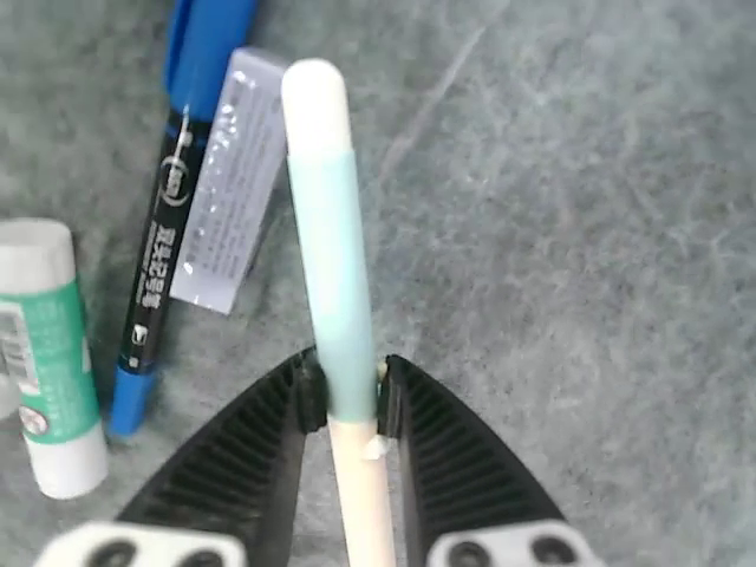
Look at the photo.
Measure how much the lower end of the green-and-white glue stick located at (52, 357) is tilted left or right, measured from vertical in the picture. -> right by 9°
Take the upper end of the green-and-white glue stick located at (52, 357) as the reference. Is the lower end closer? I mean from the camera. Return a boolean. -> false
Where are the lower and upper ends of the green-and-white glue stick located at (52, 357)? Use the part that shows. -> (74, 497) and (30, 218)
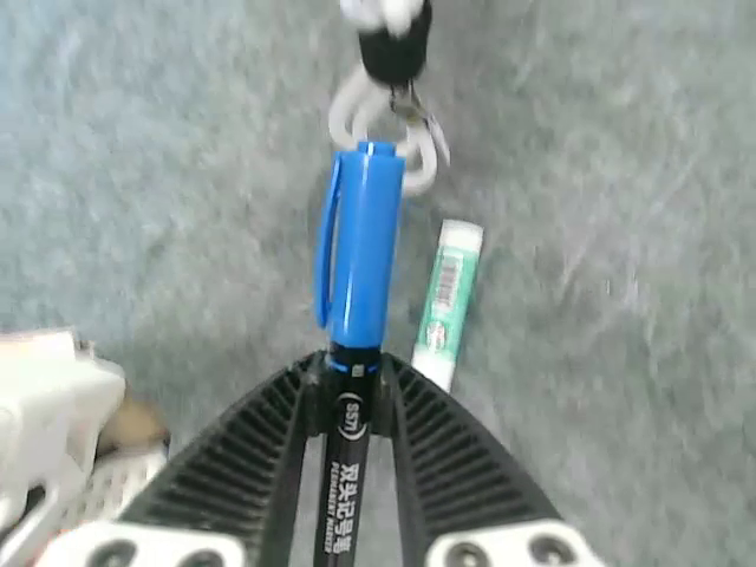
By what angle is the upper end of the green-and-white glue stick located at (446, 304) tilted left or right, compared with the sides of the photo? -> right by 13°
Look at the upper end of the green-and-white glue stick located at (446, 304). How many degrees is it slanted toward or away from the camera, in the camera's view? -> toward by 1°
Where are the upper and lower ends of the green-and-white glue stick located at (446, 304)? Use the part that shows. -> (465, 221) and (427, 387)
